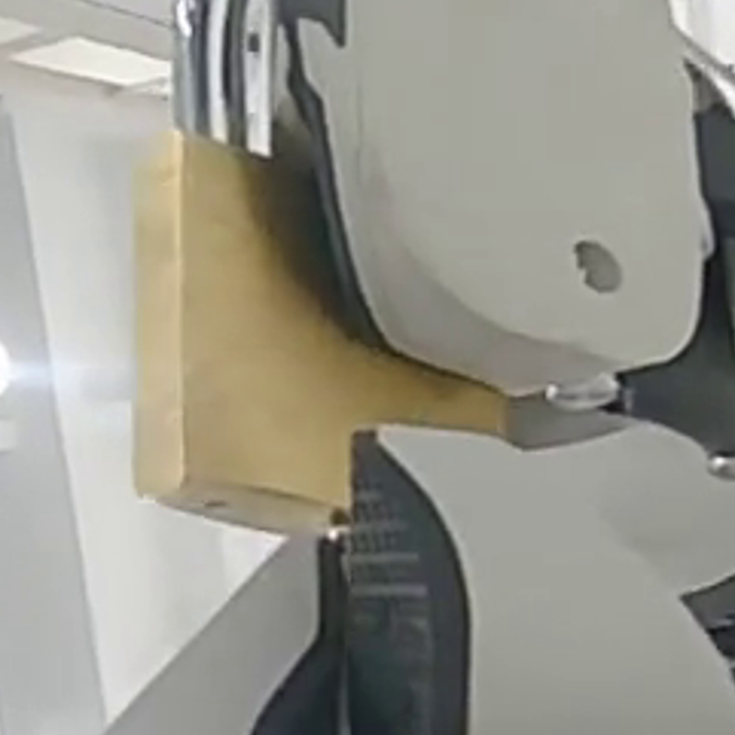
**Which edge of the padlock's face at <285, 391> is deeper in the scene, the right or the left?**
Right.

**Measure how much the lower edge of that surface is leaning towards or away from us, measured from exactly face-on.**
23 degrees towards.

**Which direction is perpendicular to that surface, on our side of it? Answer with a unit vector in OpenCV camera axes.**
[0.56, -0.35, -0.75]

